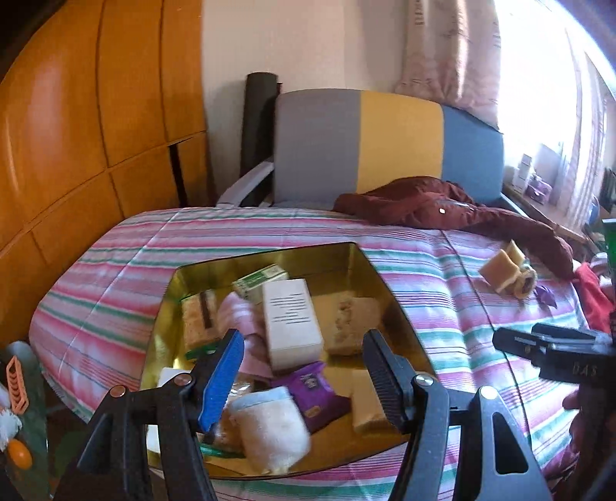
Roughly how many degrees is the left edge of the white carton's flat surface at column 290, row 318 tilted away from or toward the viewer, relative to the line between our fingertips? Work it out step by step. Normal (right, down, forward): (0.05, -0.83, -0.56)
Line between the fingertips: (1.00, 0.01, 0.03)
Result: 2 degrees toward the viewer
